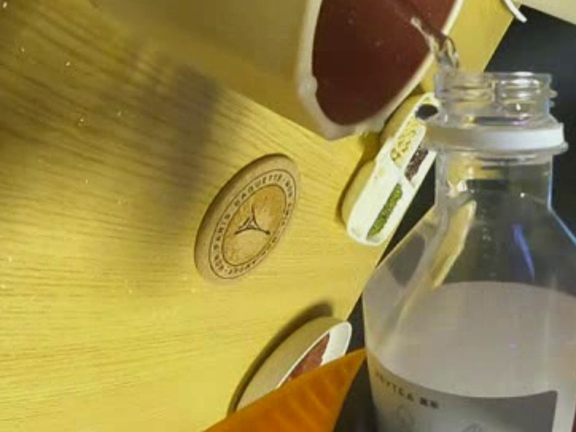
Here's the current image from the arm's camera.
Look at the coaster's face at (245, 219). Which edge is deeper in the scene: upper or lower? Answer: Lower.
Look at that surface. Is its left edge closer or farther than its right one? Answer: Closer.
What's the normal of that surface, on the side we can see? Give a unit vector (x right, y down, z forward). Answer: (0.82, 0.35, -0.46)
